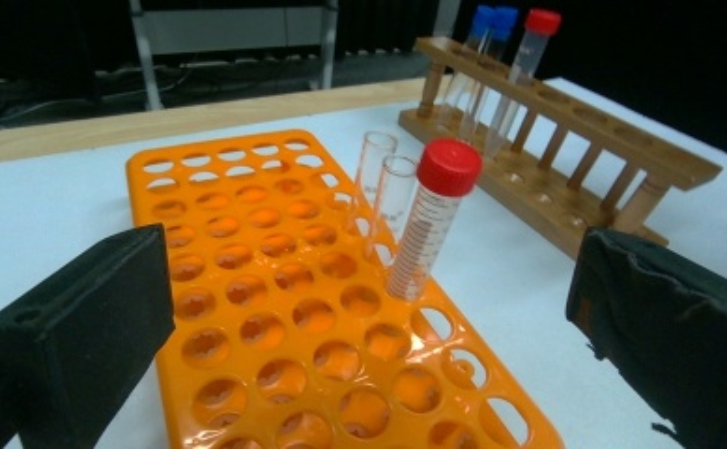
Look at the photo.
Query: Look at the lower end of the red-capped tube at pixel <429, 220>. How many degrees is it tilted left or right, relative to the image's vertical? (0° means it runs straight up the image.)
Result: 22° left
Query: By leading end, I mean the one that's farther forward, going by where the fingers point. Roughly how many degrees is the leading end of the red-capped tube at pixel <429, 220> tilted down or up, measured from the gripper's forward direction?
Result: 63° down
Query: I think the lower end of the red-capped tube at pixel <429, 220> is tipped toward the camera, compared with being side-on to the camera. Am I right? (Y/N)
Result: N
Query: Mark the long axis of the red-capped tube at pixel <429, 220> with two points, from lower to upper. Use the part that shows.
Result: <399, 297> and <460, 141>
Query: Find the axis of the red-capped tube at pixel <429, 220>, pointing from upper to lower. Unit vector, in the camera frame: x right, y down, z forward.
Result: (-0.17, 0.71, 0.68)
